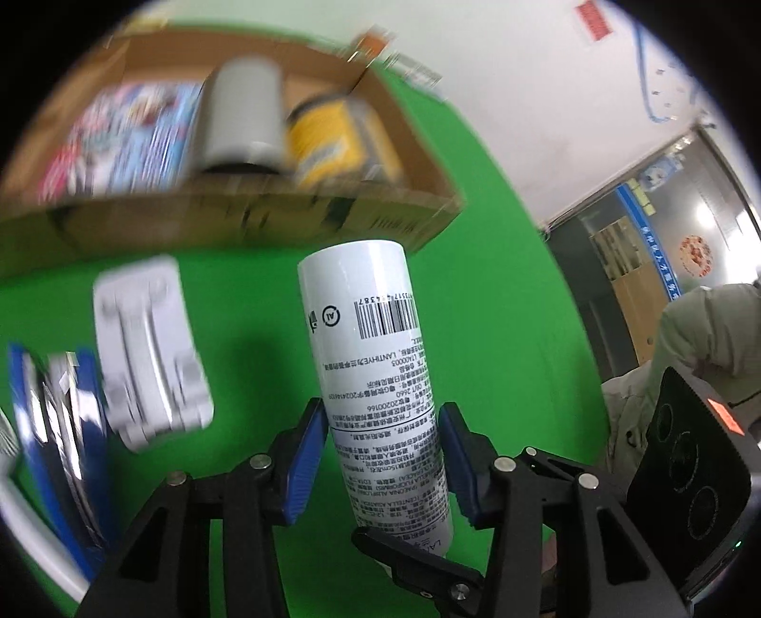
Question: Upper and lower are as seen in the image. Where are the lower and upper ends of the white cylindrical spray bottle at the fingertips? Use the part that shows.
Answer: x=416, y=563 and x=347, y=242

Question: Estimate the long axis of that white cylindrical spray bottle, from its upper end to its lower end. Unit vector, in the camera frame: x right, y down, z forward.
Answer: x=0.20, y=0.97, z=-0.15

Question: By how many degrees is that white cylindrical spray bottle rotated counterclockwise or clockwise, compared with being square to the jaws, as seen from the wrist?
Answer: Counterclockwise by 13°.

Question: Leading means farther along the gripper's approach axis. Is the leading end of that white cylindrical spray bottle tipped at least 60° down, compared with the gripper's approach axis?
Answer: No.

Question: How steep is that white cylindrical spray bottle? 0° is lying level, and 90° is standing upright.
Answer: 10°.

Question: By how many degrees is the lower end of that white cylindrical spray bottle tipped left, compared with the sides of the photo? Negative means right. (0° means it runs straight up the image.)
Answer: -12

